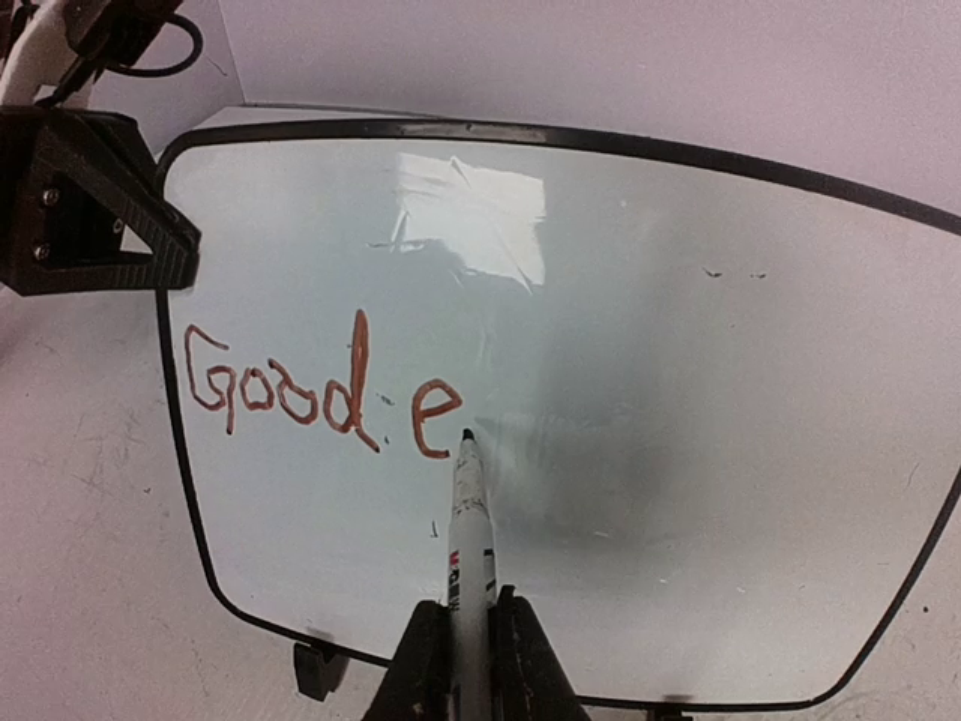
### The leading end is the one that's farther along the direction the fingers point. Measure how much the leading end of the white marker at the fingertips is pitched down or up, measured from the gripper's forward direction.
3° down

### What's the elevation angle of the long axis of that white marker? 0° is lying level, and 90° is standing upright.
28°

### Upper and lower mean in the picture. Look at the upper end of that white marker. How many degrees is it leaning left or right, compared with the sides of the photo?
1° left

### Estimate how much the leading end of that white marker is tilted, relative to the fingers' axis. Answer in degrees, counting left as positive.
0

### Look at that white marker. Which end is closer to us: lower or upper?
Lower

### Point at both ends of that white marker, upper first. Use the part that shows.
<468, 430> and <472, 720>

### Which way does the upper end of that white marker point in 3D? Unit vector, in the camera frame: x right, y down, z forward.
(-0.03, -0.39, 0.92)

